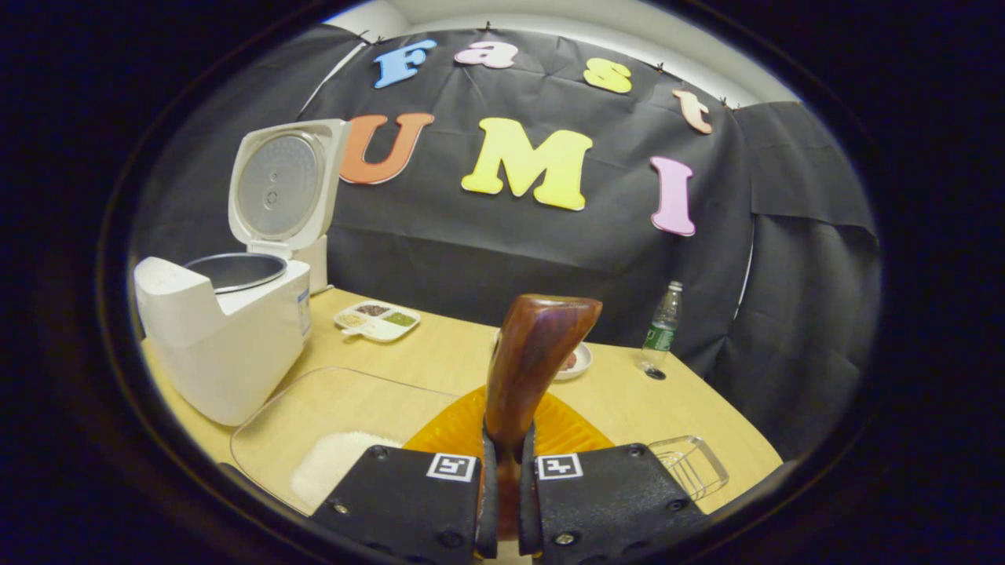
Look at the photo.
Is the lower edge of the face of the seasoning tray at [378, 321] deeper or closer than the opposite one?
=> closer
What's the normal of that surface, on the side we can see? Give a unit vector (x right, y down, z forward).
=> (0.20, -0.96, -0.21)
